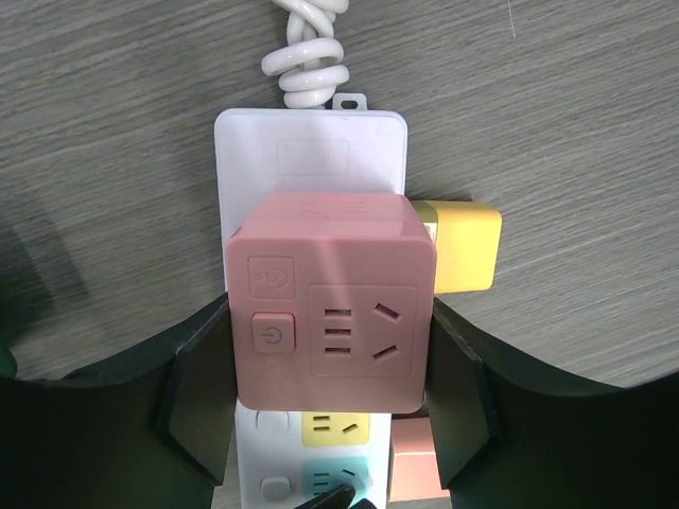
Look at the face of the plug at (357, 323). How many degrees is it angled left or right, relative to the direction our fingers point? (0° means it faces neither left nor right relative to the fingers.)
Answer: Left by 2 deg.
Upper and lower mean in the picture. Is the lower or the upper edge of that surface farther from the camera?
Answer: Lower.
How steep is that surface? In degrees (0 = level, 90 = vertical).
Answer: 8 deg.
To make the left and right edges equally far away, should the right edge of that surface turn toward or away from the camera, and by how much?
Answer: 0 deg.
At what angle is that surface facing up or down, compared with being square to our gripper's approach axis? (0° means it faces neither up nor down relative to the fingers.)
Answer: Up by 31 deg.
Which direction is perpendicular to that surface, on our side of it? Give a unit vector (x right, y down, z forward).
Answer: [-0.03, 0.33, -0.94]
